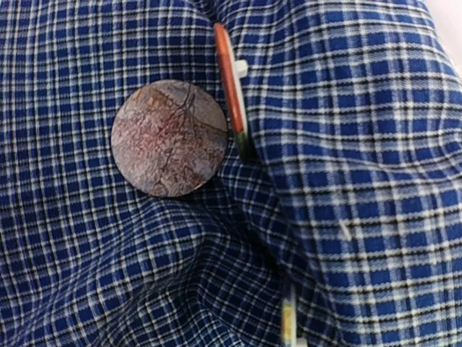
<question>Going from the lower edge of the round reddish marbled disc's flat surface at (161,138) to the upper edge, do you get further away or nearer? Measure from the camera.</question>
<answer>further away</answer>
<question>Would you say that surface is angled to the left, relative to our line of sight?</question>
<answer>no</answer>
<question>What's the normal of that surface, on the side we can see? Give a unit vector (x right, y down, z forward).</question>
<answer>x=0.39, y=-0.12, z=-0.91</answer>
